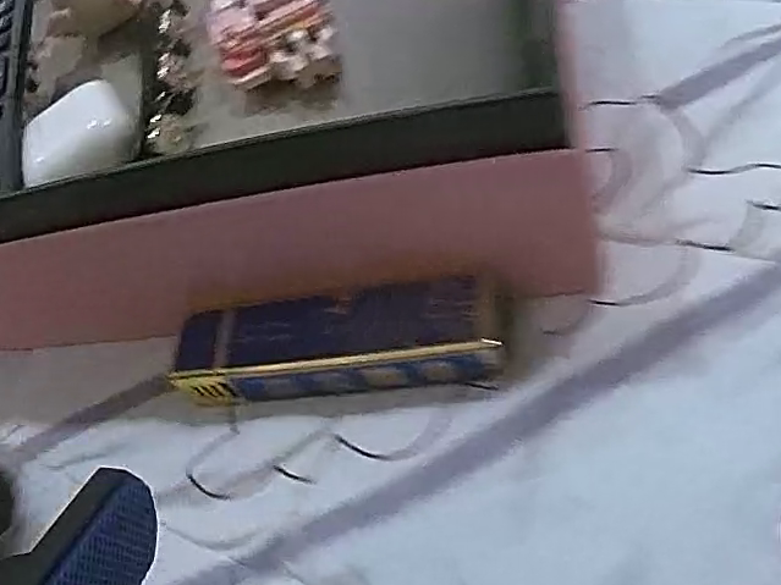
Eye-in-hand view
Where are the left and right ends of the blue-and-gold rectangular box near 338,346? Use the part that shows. 169,365 and 506,325
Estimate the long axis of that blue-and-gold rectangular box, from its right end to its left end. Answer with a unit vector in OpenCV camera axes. x=-0.95, y=0.14, z=0.29
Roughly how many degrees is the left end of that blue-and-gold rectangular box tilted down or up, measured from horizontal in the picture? 7 deg down
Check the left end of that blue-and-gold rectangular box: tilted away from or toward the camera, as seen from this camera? away
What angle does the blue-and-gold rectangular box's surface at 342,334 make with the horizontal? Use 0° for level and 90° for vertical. 4 deg
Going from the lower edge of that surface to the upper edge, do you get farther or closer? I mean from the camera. farther
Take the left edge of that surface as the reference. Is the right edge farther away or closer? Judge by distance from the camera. closer
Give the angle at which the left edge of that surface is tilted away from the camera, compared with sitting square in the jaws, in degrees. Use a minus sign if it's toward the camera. 14
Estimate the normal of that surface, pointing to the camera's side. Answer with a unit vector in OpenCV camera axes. x=-0.32, y=-0.48, z=-0.82
